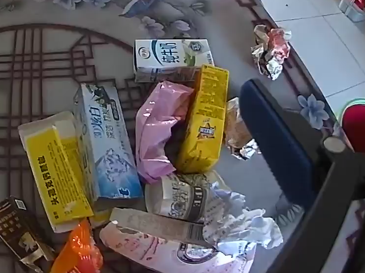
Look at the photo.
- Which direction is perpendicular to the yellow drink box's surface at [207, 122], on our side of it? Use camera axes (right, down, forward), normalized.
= [0.21, -0.39, -0.90]
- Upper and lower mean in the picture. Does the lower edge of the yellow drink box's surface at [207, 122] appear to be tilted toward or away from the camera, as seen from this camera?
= toward
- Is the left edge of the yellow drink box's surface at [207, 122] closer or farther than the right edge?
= closer
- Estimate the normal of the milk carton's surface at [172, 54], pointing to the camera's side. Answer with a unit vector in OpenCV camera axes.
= [0.20, -0.41, -0.89]
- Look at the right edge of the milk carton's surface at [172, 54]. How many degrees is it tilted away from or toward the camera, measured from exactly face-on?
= 12° away
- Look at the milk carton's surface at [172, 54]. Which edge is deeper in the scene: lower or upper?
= upper
